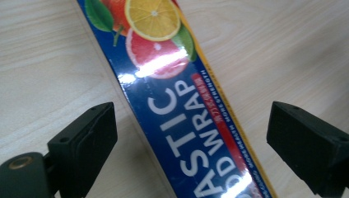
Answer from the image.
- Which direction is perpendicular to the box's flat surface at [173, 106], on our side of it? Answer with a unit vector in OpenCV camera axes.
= x=0.23, y=-0.13, z=-0.96
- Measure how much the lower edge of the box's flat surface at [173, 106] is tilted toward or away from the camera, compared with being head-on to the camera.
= 5 deg toward
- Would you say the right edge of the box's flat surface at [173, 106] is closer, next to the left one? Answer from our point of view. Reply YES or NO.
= NO
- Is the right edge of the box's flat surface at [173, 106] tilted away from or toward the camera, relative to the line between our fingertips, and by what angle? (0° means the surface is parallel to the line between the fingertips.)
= 14 deg away
